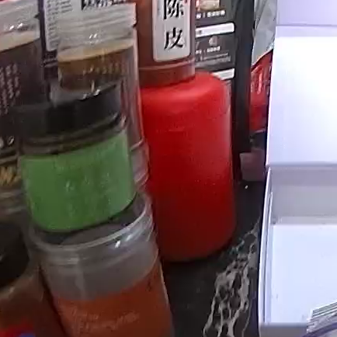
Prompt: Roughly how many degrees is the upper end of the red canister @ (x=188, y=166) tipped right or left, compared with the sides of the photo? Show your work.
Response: Ends: upper (x=183, y=74); lower (x=198, y=258)
Result: 5° left.

